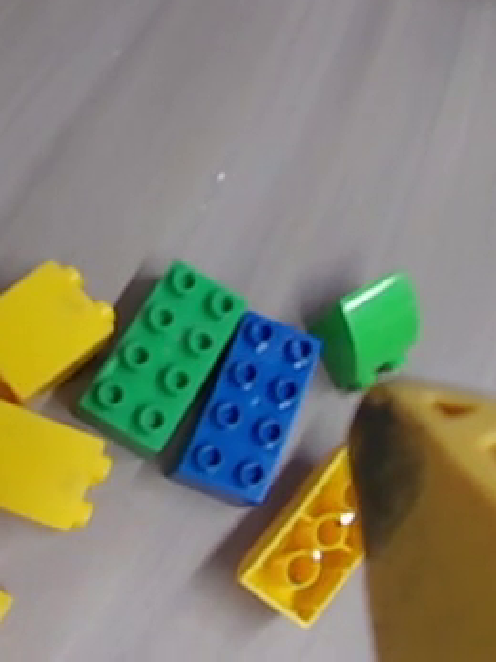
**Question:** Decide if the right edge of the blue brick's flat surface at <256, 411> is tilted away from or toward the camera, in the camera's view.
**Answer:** away from the camera

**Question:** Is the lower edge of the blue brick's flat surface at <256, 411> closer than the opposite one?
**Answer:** yes

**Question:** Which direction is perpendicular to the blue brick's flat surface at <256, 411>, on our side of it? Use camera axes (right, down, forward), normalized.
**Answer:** (0.31, -0.29, -0.91)

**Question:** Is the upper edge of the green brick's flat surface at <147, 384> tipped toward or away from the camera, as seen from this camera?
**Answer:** away from the camera

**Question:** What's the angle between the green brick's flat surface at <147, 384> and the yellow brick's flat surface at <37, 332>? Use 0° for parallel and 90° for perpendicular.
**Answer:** 1°

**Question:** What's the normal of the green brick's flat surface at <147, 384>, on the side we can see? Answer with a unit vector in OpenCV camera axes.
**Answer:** (0.30, -0.28, -0.91)

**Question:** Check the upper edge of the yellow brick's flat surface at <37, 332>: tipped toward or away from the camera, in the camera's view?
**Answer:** away from the camera

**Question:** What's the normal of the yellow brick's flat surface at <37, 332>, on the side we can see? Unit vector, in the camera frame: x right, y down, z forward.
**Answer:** (0.32, -0.28, -0.91)

